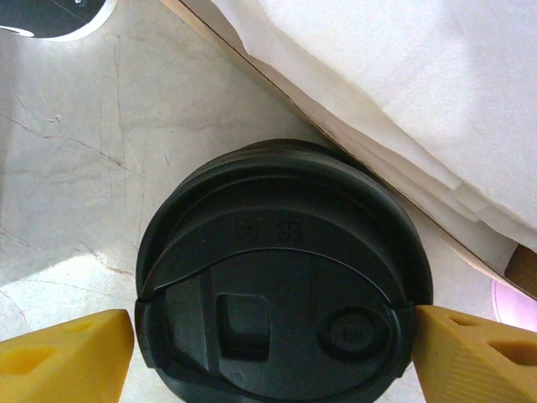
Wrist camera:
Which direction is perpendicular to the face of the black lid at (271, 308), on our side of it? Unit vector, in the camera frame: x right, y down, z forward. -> x=-0.07, y=0.27, z=-0.96
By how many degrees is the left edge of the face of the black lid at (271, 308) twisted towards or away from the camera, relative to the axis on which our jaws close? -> away by 4°
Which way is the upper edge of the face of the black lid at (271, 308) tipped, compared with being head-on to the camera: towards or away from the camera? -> towards
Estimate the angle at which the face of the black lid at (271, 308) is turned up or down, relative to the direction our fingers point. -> up by 10°
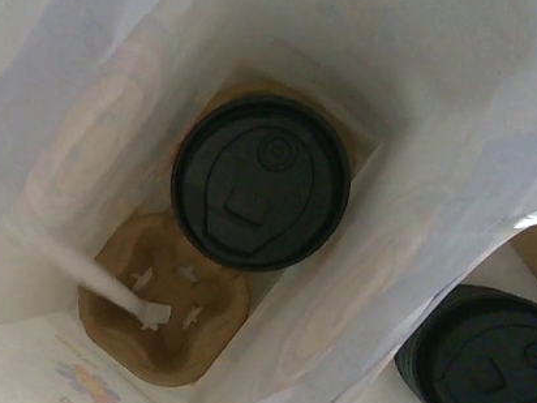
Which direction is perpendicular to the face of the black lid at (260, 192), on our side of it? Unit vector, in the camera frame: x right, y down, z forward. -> x=0.01, y=0.17, z=-0.98
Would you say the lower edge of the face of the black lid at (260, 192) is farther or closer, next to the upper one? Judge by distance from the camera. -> farther
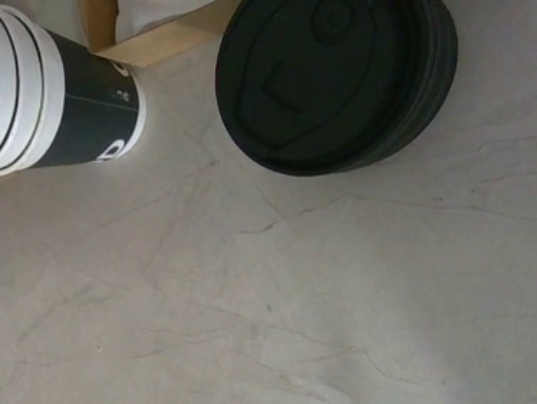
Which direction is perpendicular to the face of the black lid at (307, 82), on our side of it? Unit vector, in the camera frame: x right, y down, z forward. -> x=-0.35, y=0.13, z=-0.93
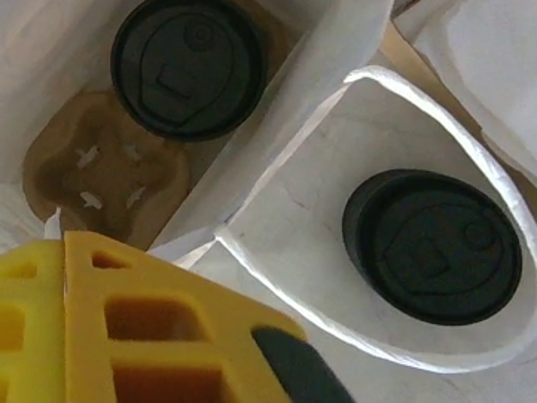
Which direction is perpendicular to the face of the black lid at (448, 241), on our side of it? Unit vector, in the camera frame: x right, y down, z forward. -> x=0.07, y=0.06, z=-1.00
